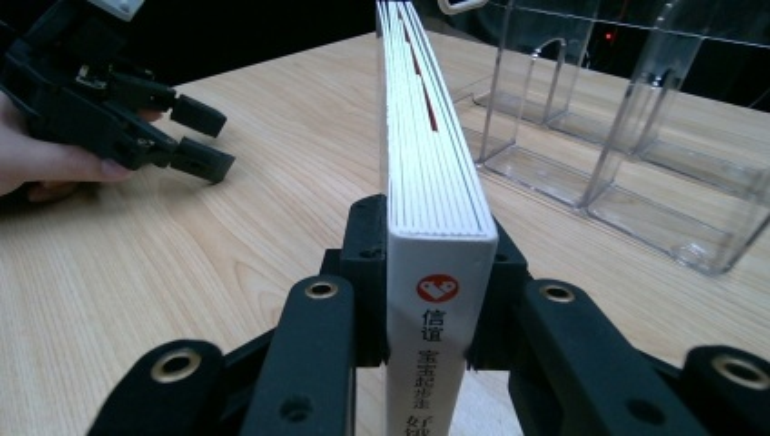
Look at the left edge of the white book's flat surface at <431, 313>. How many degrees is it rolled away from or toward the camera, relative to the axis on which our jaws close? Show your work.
Normal (right, down, forward): (0.01, 0.53, -0.85)
Line between the fingertips: (1.00, 0.01, 0.01)
Result: 0°
